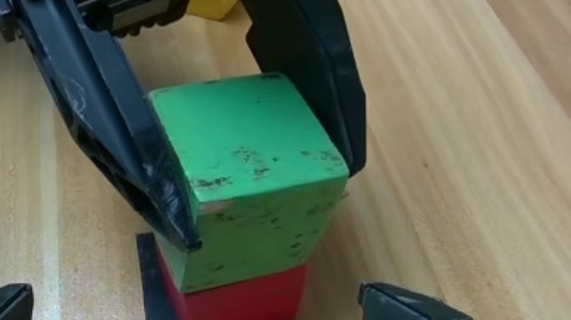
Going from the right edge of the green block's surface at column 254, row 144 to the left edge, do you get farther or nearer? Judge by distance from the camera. Nearer.
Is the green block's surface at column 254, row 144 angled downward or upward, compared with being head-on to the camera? Up.
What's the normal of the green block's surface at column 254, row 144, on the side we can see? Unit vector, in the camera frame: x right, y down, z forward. (0.22, -0.68, -0.70)
